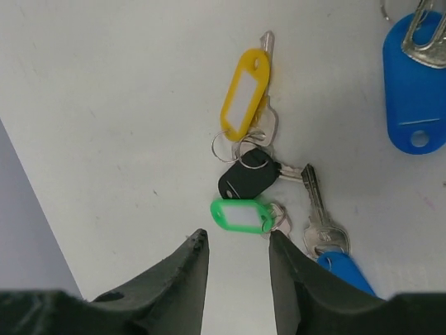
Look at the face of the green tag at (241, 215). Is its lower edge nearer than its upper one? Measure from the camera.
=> no
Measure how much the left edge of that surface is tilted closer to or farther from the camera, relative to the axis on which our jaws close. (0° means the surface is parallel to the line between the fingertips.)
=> 37 degrees farther from the camera
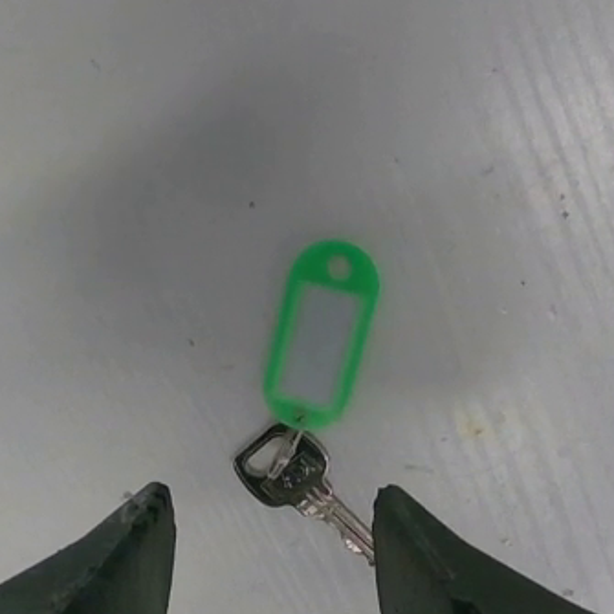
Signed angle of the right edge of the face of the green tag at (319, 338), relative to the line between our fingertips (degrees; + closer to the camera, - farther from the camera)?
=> 11
